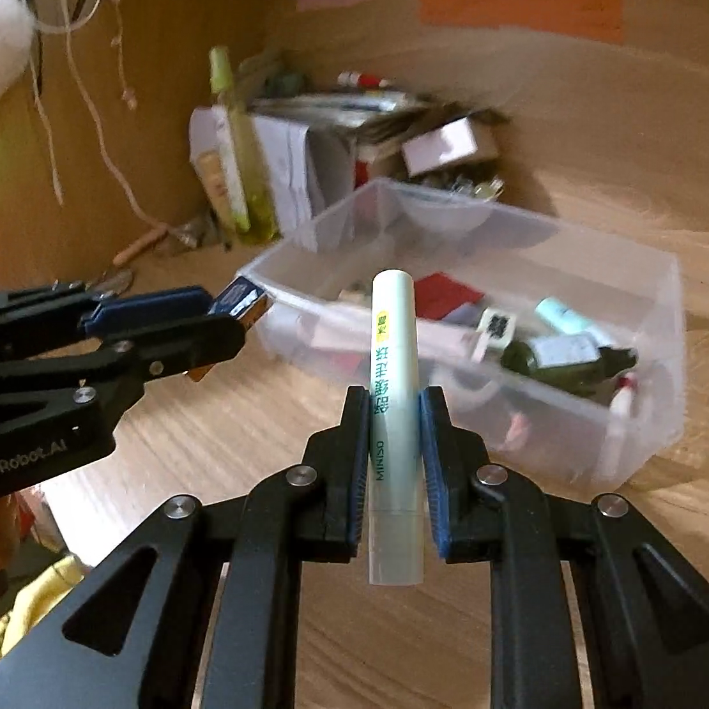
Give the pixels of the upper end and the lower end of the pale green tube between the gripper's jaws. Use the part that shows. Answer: (392, 269) and (398, 586)
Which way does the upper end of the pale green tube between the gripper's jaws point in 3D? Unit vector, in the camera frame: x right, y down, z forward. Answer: x=0.03, y=-0.90, z=0.44
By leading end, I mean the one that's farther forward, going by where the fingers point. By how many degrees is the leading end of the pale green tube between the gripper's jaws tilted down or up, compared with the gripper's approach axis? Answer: Up by 42°.
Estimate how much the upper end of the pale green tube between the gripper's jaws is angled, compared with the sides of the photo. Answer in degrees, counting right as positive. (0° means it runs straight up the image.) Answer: -1
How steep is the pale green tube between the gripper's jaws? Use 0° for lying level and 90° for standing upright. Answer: 17°.
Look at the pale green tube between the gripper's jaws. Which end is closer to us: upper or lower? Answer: Lower.
